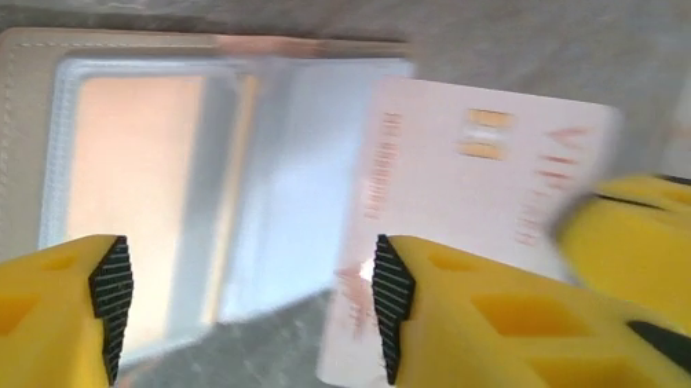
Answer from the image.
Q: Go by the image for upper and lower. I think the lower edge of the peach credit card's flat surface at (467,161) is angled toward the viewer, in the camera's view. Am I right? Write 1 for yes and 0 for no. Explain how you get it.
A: Normal (right, down, forward): x=-0.18, y=0.44, z=-0.88
Result: 0
